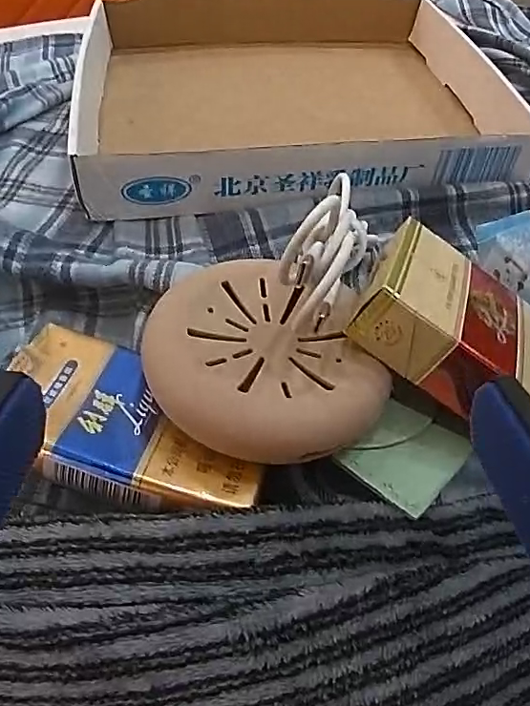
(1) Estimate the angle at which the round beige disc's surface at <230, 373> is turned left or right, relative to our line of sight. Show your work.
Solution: Normal (right, down, forward): [0.16, -0.66, -0.73]
Result: Right by 9°
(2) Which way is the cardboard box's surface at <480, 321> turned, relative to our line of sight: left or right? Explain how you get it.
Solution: Normal (right, down, forward): [0.45, -0.58, -0.68]
Result: Right
